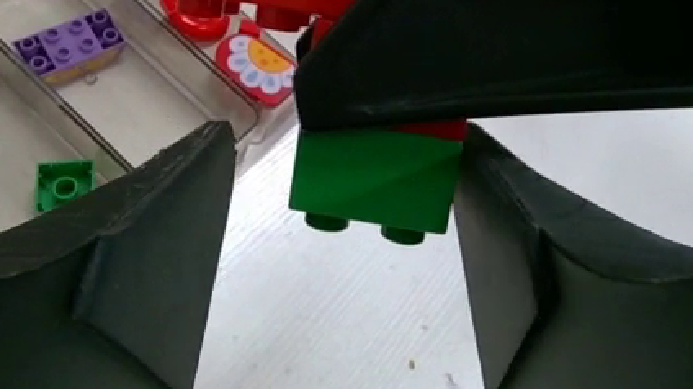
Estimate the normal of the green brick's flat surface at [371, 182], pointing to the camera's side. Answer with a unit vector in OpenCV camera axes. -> x=-0.06, y=0.32, z=-0.95
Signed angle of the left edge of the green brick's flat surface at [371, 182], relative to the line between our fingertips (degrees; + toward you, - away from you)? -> -2
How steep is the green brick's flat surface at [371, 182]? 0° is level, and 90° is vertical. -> 41°.
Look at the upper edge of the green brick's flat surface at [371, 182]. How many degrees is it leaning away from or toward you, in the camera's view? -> Toward me by 18°.
